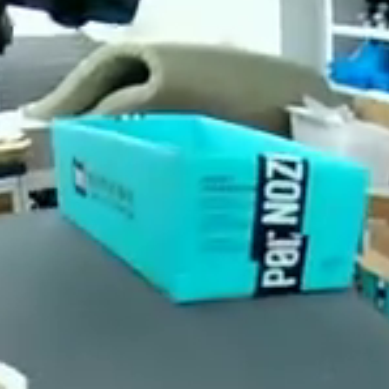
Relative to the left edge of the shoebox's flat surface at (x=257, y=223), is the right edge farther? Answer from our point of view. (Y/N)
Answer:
Y
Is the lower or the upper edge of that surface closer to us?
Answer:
the upper edge
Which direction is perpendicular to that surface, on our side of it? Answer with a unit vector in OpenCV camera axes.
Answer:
x=0.49, y=0.22, z=-0.85
